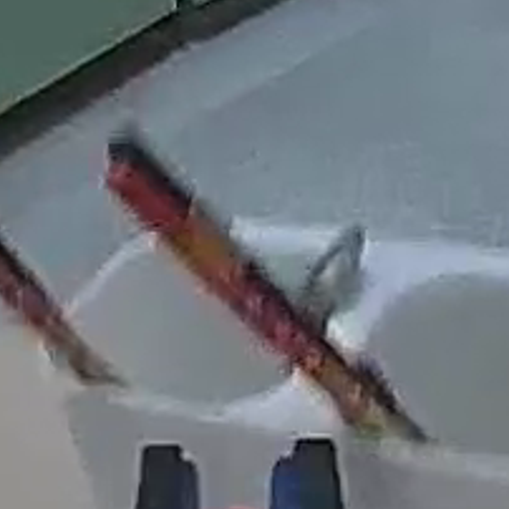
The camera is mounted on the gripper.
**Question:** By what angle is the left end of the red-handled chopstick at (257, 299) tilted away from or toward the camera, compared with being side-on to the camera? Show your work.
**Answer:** Ends: left (103, 148); right (413, 448)
Axis, right to left (right, down, forward): x=-0.54, y=-0.55, z=-0.64
Result: toward by 42°

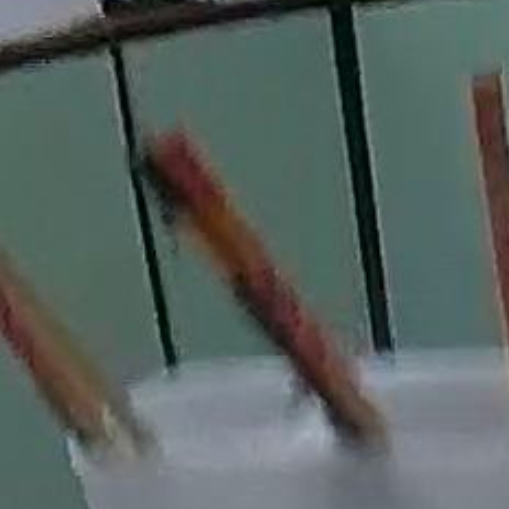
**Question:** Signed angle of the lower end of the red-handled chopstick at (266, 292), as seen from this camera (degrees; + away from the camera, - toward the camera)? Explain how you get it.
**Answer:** Ends: lower (379, 448); upper (153, 138)
Axis, upper to lower (right, down, forward): x=0.53, y=0.75, z=0.40
Result: 26

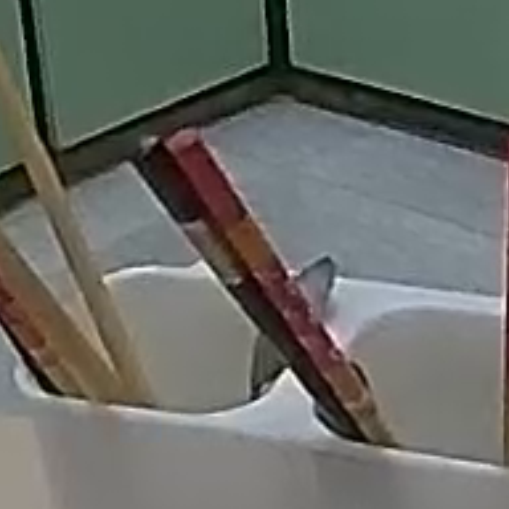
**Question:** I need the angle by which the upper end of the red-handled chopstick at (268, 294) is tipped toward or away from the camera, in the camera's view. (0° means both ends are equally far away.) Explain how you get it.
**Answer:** Ends: upper (154, 136); lower (381, 451)
Axis, lower to upper (right, down, forward): x=-0.45, y=-0.63, z=-0.63
Result: toward by 41°

